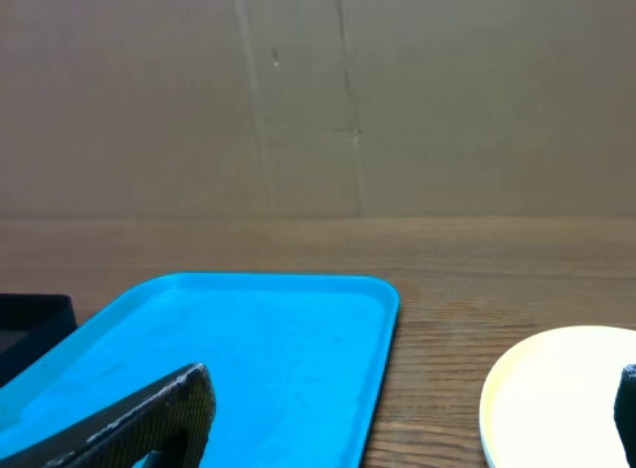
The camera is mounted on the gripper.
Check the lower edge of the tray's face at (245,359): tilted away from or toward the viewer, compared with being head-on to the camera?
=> Toward
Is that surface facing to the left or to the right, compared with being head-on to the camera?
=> Left
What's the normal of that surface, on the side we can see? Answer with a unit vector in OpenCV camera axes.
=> (-0.15, -0.90, -0.42)
